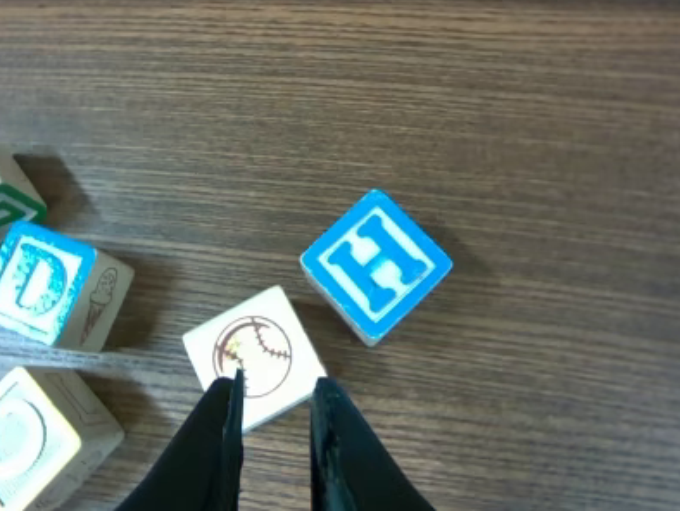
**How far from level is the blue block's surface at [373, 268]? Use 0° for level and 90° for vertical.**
2°

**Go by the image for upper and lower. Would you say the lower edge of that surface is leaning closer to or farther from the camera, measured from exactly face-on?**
closer

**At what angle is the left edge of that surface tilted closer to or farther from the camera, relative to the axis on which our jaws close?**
8° farther

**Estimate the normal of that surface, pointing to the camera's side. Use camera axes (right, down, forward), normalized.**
(-0.03, -0.23, -0.97)

